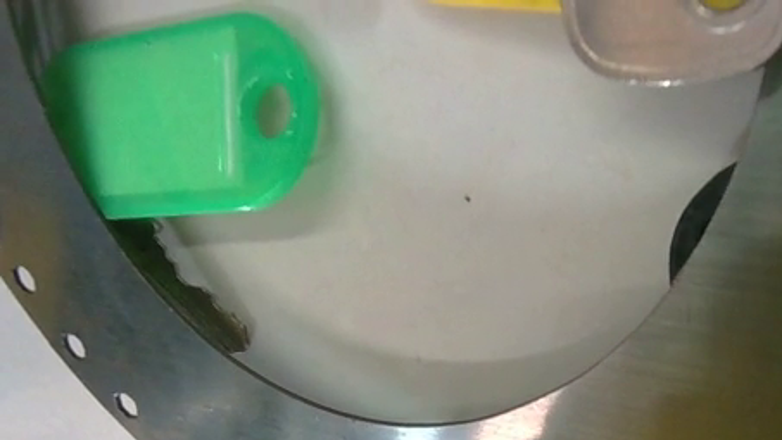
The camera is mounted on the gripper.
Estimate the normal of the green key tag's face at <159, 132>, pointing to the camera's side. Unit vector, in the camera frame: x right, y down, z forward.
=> x=-0.55, y=0.15, z=-0.82
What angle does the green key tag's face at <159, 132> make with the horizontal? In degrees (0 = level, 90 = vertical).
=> 3°.
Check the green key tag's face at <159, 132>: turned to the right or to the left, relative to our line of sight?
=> To the left.
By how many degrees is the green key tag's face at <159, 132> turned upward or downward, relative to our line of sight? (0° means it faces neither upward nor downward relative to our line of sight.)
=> 9° downward.
